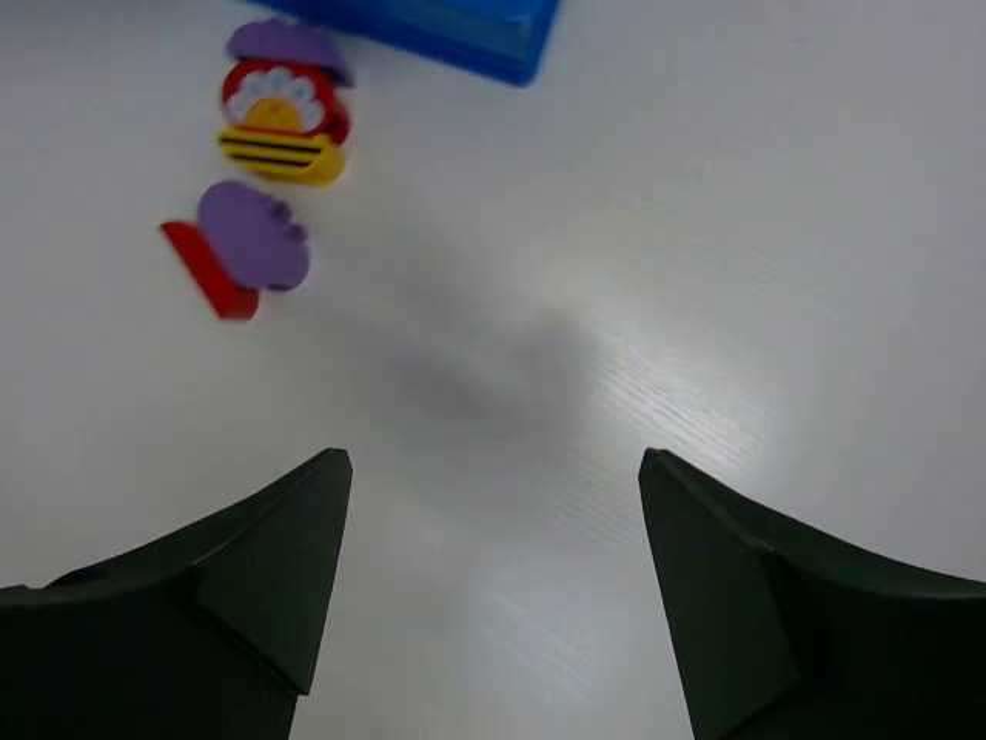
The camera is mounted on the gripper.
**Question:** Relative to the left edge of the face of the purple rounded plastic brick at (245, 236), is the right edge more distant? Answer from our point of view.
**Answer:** no

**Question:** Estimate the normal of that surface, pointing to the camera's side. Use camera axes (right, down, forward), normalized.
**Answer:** (-0.09, 0.05, -0.99)

